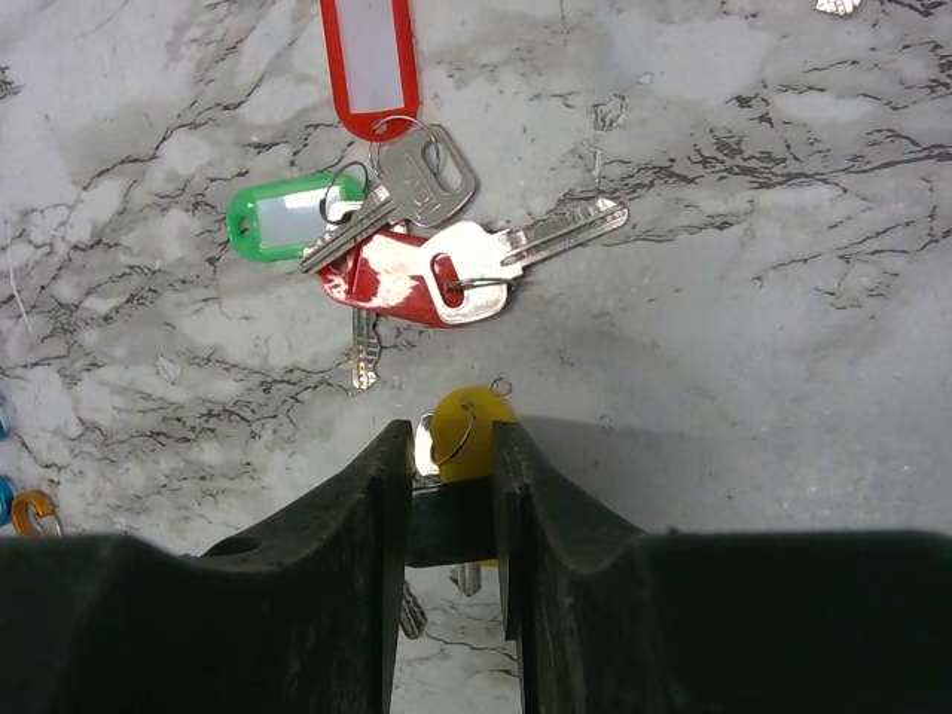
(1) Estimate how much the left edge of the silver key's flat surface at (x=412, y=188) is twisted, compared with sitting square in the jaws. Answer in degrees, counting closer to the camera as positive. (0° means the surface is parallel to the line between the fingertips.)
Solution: -13
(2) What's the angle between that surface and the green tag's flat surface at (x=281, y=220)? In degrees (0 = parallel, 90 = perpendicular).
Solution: 13°
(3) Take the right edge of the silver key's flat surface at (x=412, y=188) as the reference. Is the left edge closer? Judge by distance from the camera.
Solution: no
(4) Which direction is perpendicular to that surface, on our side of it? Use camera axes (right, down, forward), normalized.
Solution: (-0.21, 0.00, -0.98)
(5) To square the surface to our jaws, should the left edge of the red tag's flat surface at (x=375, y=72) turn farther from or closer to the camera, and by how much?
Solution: turn it closer to the camera by 7°
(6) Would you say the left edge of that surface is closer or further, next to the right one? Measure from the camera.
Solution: further
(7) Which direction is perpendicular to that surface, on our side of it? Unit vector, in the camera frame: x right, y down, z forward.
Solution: (-0.11, 0.09, -0.99)
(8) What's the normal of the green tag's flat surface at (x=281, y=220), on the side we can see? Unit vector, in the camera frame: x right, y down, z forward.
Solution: (-0.39, 0.11, -0.92)
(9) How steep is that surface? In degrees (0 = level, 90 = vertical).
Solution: 1°
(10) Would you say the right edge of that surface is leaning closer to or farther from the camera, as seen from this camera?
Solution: closer
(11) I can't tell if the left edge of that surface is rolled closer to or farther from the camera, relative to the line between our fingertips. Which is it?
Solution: farther
